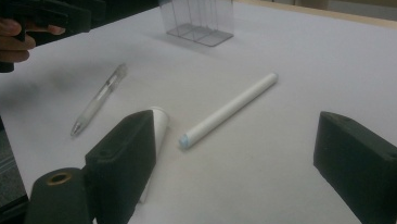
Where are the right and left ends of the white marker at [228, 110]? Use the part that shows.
[277, 74] and [179, 145]
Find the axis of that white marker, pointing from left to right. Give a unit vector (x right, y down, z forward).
(0.74, -0.50, 0.45)
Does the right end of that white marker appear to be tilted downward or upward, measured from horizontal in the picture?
up
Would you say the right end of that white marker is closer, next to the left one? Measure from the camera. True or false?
false
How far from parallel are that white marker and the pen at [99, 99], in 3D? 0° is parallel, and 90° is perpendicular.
38°
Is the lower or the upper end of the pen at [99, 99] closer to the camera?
lower
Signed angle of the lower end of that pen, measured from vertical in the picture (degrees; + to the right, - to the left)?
-38
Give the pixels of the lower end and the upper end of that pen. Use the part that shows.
[71, 136] and [125, 65]
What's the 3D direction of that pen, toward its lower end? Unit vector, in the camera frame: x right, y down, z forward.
(-0.18, 0.67, -0.72)
